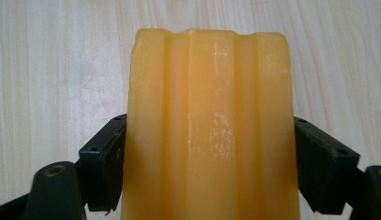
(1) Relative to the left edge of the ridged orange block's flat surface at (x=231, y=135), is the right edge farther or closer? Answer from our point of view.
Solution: Farther.
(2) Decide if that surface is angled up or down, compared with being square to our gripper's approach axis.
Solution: Up.
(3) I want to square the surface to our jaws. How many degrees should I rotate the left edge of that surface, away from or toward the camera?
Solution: Turn it away from the camera by 5°.
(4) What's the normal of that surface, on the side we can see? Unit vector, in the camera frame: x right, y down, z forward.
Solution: (0.11, -0.14, -0.98)
